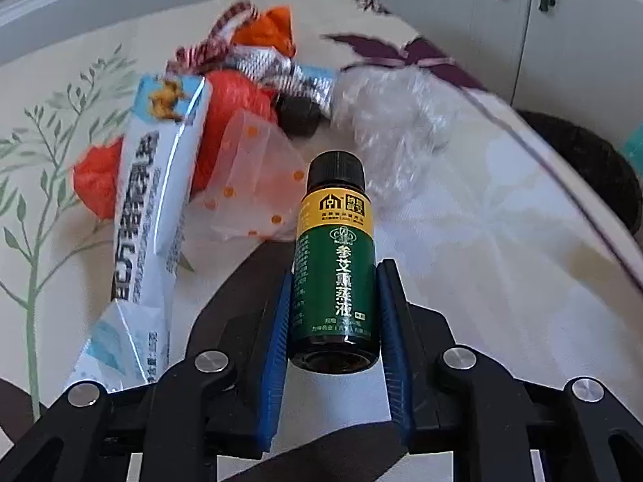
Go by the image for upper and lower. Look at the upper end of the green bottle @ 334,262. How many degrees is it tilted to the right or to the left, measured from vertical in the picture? To the right by 1 deg
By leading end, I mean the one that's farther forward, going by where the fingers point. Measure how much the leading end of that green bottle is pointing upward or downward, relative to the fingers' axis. Upward by 32 deg
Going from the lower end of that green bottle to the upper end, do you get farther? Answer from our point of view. Yep
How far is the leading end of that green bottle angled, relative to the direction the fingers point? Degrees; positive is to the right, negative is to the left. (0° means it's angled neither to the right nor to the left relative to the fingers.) 1
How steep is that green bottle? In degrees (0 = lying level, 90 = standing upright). 5 deg
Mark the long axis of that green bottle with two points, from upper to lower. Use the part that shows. 336,151 and 333,373
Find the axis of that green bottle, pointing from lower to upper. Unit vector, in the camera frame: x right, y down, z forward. [0.03, -0.83, 0.55]
